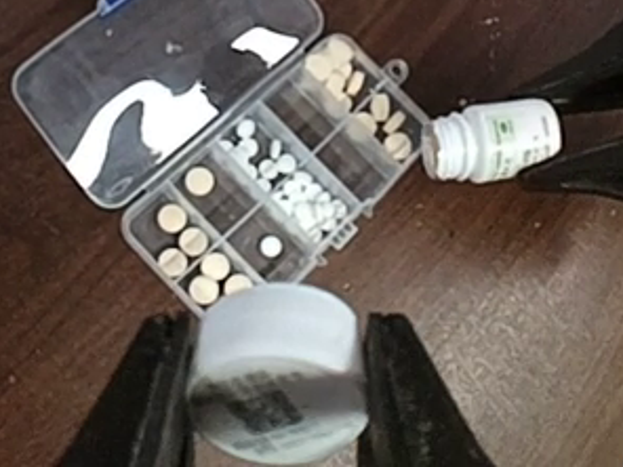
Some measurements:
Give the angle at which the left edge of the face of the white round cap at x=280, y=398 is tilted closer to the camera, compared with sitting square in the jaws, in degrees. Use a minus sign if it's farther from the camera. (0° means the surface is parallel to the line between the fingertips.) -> -1
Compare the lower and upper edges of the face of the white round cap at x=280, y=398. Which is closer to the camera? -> upper
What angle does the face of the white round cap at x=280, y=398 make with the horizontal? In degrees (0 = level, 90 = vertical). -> 49°
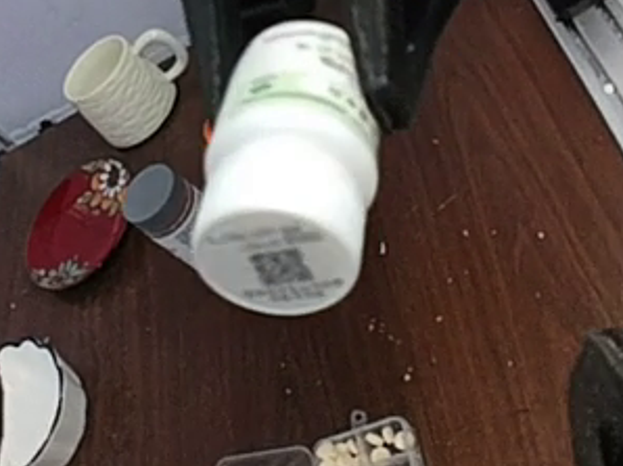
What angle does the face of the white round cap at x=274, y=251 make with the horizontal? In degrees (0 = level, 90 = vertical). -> 76°
